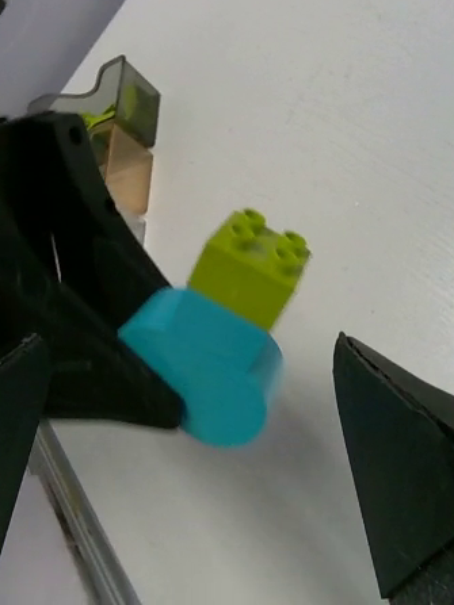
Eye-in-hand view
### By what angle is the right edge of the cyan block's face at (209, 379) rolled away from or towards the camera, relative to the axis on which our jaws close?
towards the camera by 19°

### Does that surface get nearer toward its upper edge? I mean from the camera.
yes

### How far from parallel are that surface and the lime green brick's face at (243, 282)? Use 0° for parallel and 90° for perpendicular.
3°

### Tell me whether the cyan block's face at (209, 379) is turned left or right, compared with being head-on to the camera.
left

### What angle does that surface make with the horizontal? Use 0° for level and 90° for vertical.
44°

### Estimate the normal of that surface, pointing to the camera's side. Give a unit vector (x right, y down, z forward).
x=-0.31, y=0.44, z=-0.84

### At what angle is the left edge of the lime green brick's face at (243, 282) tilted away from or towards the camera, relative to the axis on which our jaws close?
away from the camera by 22°

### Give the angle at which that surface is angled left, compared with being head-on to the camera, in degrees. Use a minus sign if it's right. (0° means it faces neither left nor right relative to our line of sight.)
22

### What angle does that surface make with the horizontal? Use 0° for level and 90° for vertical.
45°

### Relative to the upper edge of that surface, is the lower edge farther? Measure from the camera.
yes

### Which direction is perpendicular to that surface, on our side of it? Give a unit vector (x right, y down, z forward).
x=-0.36, y=0.46, z=-0.81

